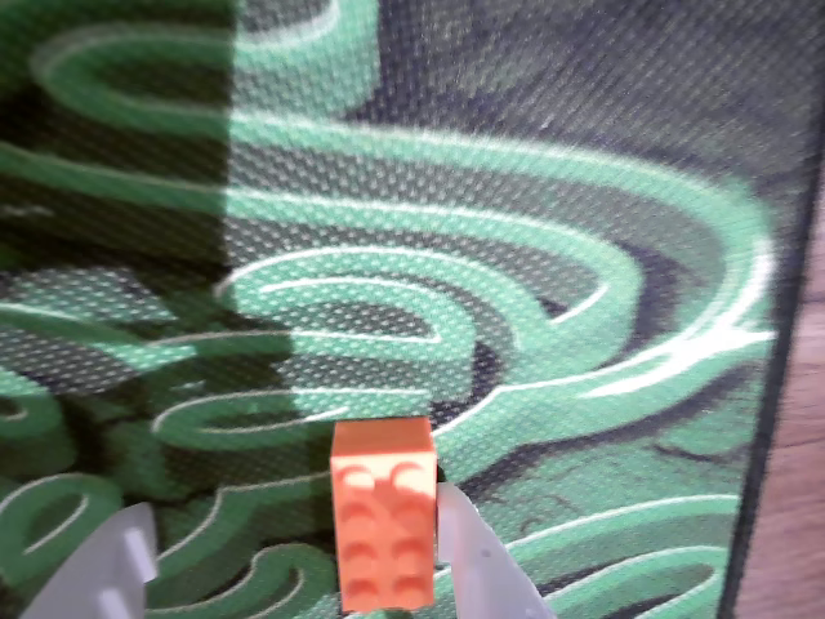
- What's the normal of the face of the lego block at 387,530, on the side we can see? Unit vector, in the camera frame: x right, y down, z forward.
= x=0.12, y=0.27, z=-0.96
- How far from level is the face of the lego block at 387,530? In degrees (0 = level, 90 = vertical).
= 1°
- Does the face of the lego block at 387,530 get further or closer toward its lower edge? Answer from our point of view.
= Further
